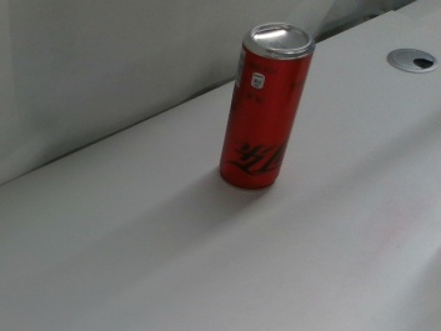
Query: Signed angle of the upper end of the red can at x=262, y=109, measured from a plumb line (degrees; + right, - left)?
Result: 2
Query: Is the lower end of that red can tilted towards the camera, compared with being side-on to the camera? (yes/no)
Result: no
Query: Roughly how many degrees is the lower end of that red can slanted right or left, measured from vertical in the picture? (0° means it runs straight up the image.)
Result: left by 14 deg
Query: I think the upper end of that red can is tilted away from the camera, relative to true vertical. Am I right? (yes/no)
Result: yes
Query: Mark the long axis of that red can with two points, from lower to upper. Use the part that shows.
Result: x=242, y=188 and x=282, y=23
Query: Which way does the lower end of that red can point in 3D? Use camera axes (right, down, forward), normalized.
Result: [-0.15, 0.85, 0.51]
